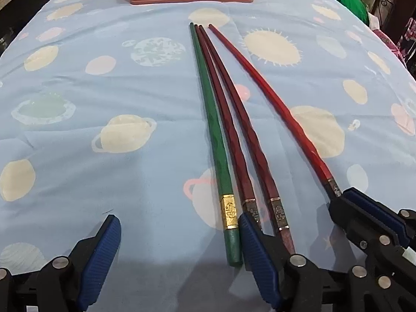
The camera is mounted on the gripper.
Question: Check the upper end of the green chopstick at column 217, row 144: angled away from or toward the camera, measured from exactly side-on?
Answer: Away.

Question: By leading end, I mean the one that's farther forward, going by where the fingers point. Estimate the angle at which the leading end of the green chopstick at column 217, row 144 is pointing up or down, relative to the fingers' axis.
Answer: Up by 45 deg.

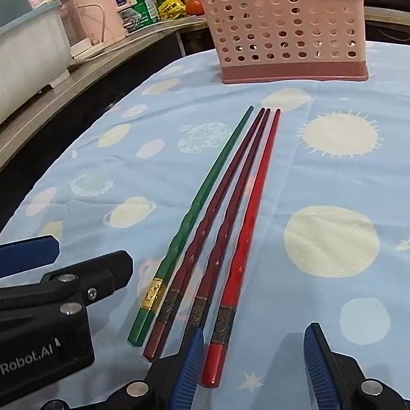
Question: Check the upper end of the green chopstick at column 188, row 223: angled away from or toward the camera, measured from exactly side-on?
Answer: Away.

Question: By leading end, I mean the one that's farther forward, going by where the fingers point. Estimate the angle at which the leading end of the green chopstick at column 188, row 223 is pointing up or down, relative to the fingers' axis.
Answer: Up by 43 deg.

